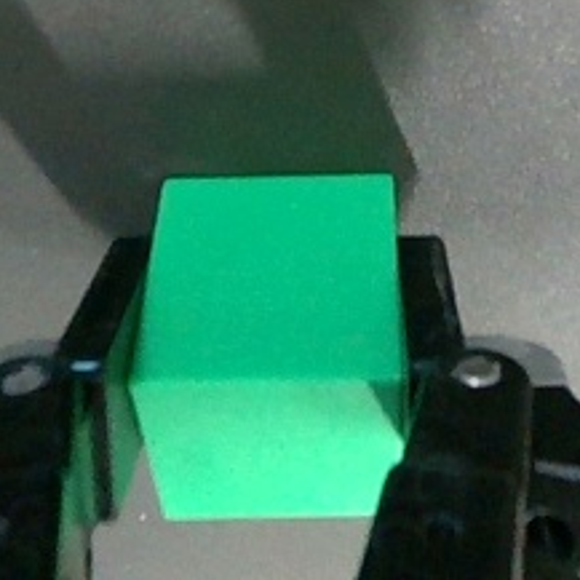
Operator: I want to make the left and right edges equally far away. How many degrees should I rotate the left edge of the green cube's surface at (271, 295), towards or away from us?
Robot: turn it towards us by 4 deg
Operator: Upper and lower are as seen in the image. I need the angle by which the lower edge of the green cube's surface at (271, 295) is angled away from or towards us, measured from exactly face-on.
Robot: towards us by 34 deg
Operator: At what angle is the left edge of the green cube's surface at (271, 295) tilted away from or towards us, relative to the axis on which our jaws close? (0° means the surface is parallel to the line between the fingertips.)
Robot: towards us by 1 deg
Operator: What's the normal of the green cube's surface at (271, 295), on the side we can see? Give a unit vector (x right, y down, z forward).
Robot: x=-0.04, y=-0.56, z=-0.82
